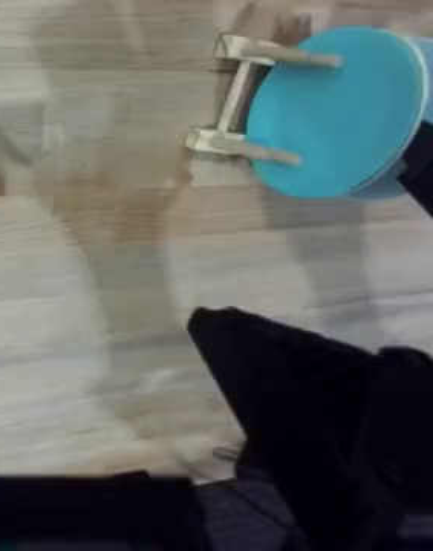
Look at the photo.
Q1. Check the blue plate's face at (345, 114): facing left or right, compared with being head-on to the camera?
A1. Left

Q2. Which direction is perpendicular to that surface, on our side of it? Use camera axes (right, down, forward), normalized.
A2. x=-0.59, y=0.01, z=-0.81

